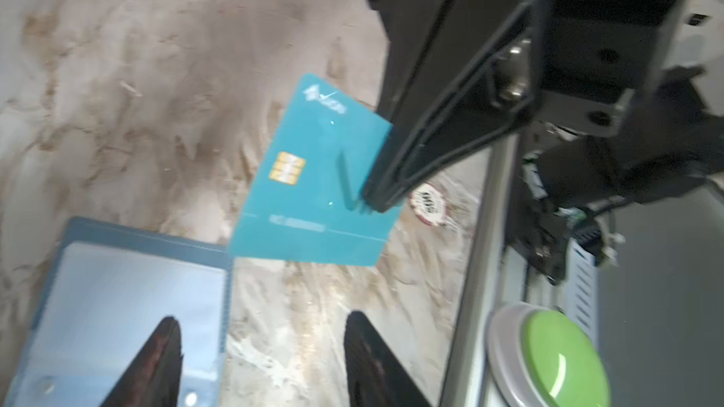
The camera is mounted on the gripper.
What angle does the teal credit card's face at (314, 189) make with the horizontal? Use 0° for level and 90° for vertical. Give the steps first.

Normal (right, down, forward): [0.72, 0.44, -0.54]
Up: [0.59, -0.30, -0.75]
Result: 46 deg

